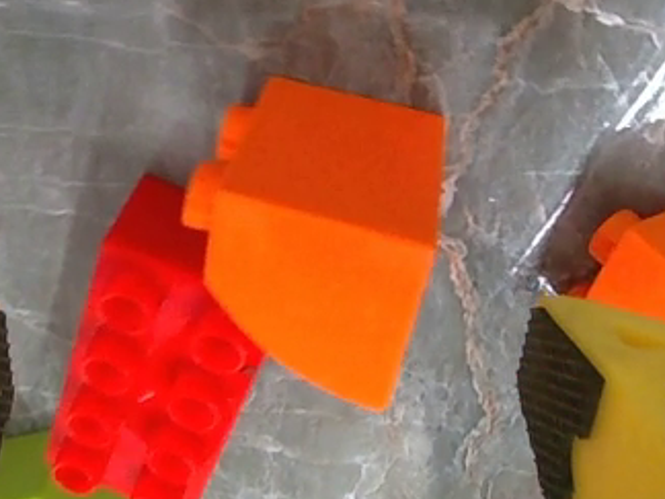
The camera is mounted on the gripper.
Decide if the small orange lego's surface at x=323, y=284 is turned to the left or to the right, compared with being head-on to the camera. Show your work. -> Normal (right, down, forward): x=-0.17, y=0.63, z=-0.76
Result: left
